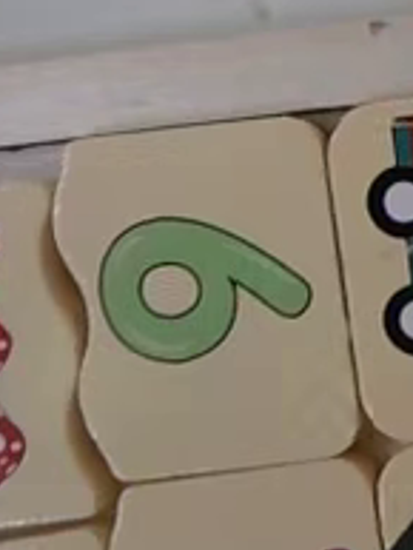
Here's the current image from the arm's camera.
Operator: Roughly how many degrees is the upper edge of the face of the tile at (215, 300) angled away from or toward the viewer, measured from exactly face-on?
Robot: 6 degrees toward
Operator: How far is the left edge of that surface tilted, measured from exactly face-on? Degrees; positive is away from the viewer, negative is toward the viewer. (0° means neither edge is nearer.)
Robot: 19
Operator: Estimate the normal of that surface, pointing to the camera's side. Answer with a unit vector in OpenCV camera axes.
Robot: [-0.33, 0.07, -0.94]
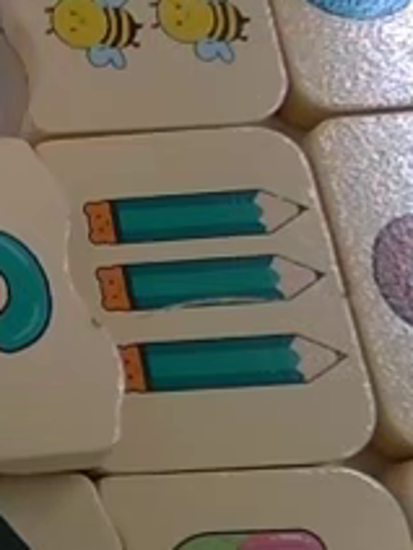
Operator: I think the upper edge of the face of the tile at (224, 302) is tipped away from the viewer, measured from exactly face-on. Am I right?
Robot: yep
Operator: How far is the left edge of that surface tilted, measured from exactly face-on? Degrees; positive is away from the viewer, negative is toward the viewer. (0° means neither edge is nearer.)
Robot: -22
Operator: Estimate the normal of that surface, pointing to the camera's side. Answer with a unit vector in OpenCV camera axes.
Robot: [0.34, -0.33, -0.88]
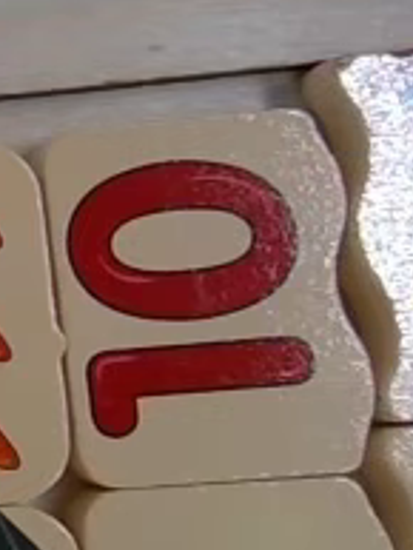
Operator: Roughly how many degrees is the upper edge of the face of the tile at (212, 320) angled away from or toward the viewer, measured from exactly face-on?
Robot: 4 degrees away
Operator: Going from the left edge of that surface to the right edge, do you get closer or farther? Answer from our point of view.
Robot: farther
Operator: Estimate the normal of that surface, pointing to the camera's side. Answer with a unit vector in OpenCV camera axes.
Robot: [0.42, -0.10, -0.90]
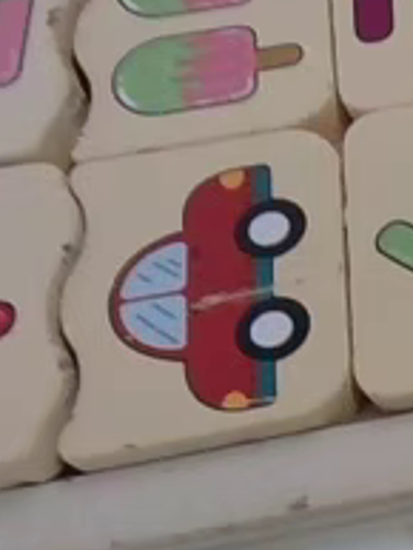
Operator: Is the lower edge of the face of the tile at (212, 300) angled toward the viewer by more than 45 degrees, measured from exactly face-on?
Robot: nope
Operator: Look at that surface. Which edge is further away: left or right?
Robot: left
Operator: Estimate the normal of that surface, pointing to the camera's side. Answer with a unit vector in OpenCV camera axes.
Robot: [-0.41, -0.54, -0.74]
